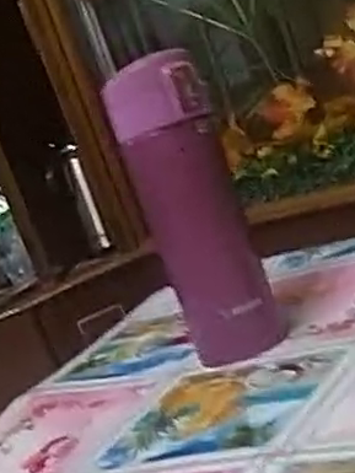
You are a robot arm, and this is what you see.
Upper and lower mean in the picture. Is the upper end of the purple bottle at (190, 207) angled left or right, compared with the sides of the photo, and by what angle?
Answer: 19° left
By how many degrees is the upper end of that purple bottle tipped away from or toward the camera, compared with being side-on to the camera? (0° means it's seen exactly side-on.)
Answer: 6° toward
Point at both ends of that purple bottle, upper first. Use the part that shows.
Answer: (138, 57) and (244, 361)
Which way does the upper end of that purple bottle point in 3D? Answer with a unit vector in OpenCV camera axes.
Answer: (-0.34, -0.93, -0.14)
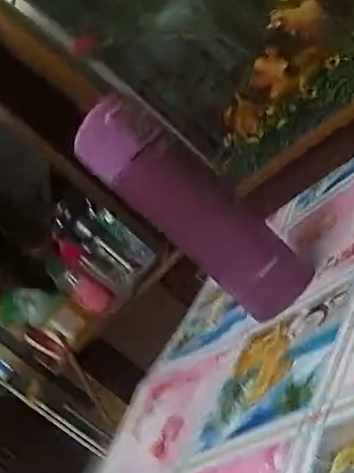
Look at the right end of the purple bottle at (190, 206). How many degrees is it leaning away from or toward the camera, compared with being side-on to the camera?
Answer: 6° away
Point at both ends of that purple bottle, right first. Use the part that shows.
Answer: (289, 306) and (90, 110)
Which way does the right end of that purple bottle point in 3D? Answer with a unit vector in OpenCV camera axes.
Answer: (0.71, 0.70, 0.12)
